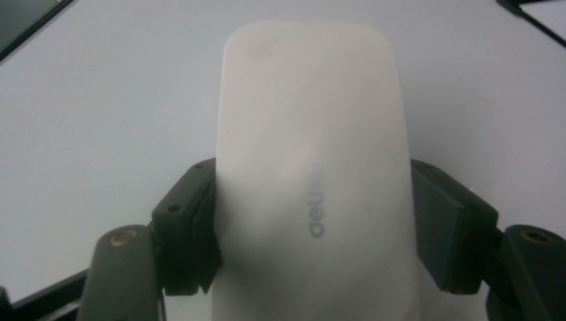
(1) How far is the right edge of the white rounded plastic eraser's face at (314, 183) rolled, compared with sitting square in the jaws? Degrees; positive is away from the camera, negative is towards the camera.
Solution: 1
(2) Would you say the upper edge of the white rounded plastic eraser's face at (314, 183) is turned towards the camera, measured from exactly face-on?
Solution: No
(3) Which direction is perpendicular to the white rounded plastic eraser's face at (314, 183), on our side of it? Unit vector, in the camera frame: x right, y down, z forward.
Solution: (0.02, -0.25, -0.97)
